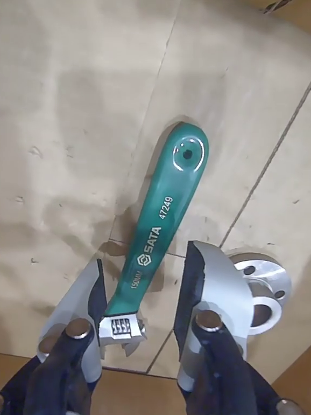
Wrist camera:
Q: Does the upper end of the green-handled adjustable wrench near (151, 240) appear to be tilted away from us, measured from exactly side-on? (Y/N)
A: N
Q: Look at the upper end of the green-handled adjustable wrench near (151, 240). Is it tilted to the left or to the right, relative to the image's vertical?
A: to the right
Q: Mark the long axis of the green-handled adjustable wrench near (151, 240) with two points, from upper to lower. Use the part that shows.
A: (196, 126) and (108, 348)
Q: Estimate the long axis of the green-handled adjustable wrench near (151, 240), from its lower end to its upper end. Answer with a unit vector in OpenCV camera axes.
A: x=0.33, y=-0.88, z=-0.34
